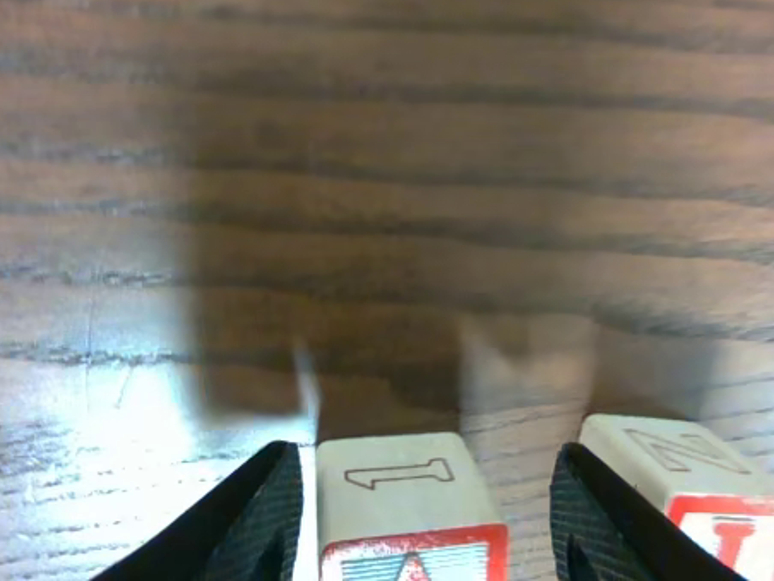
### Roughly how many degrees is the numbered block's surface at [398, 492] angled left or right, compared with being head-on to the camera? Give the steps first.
Normal (right, down, forward): [0.03, -0.97, -0.25]
Result: 3° right

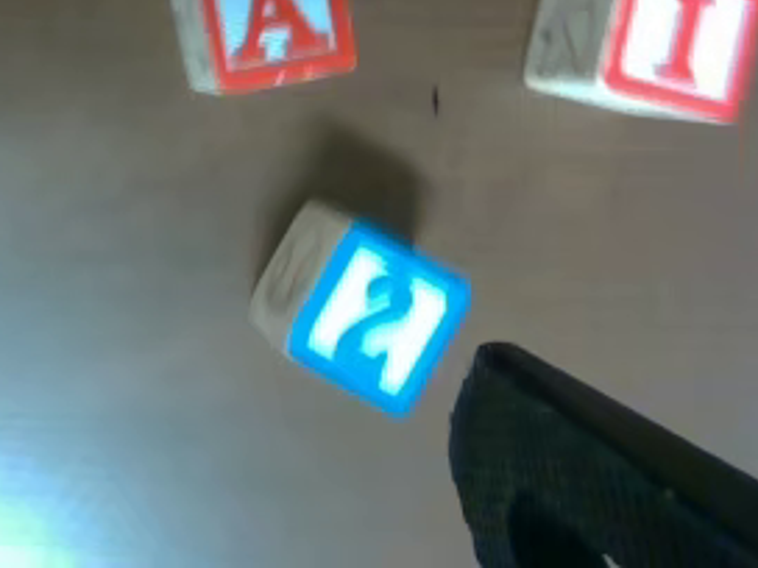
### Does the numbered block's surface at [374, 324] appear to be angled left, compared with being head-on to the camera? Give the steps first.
Normal (right, down, forward): [0.36, 0.21, -0.91]
Result: No

